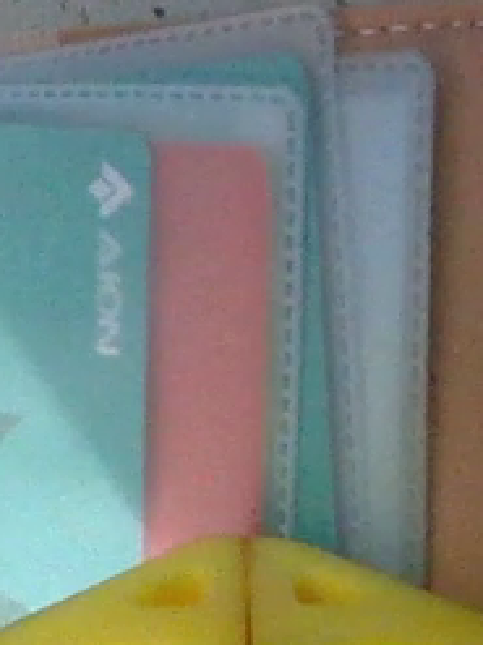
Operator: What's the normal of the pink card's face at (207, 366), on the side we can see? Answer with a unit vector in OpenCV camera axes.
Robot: (-0.47, 0.19, -0.86)
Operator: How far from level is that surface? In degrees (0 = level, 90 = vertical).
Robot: 18 degrees
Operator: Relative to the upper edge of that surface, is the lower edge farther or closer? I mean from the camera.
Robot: farther
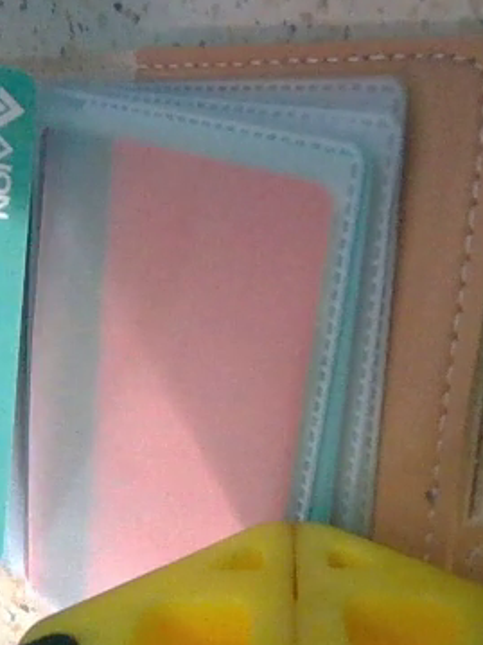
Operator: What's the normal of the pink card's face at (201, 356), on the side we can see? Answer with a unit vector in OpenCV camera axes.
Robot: (-0.62, 0.15, -0.77)
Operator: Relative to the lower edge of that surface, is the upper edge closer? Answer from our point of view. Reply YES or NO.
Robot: YES
